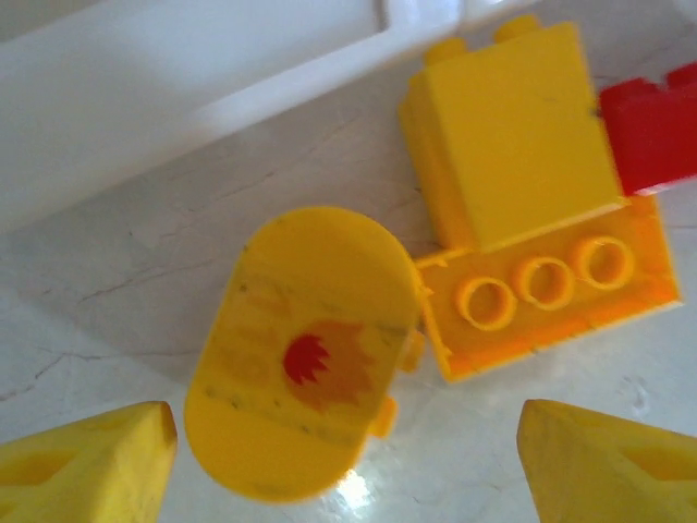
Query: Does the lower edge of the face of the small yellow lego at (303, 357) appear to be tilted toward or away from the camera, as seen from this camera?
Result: Away from the camera.
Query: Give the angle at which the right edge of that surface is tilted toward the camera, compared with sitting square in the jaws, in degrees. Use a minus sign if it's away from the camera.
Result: -2
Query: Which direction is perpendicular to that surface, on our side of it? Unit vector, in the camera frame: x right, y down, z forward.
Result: [0.06, 0.08, -1.00]
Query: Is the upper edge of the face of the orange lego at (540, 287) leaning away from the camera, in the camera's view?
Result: No.
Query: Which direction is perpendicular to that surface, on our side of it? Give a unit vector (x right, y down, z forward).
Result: [0.06, 0.08, -0.99]
